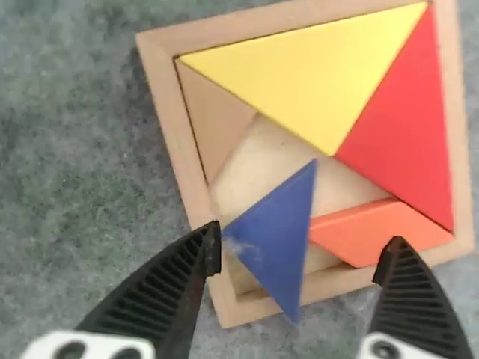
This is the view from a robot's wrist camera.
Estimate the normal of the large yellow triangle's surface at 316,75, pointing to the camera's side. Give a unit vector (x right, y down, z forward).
[0.13, 0.17, -0.98]
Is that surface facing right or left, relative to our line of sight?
Right
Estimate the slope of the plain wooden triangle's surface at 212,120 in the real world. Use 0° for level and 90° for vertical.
1 deg
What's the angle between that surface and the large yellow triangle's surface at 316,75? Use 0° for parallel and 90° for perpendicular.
2 deg
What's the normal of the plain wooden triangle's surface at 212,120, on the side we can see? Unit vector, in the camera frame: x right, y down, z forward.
[0.14, 0.19, -0.97]
